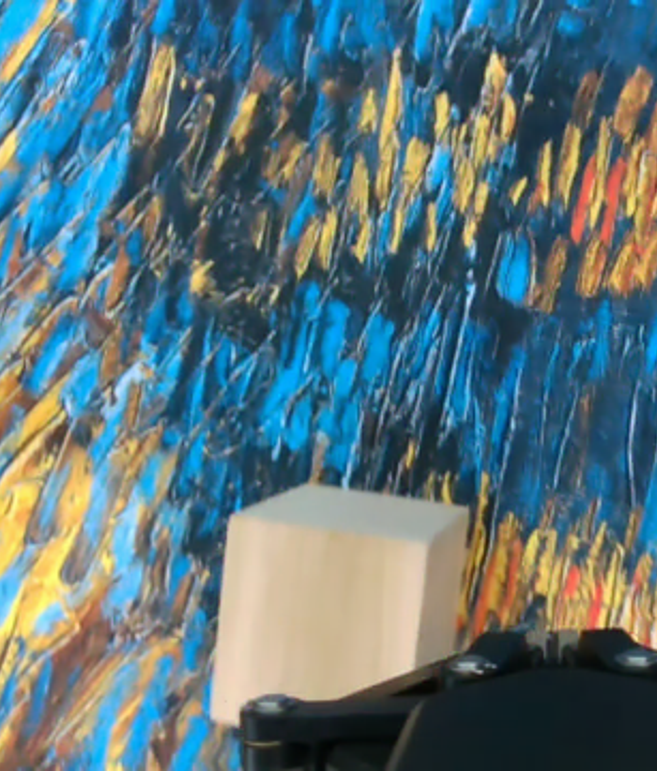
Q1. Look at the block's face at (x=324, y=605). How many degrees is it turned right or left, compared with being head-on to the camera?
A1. 20° left

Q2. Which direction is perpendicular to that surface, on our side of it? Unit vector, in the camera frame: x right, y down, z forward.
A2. [-0.34, 0.02, -0.94]

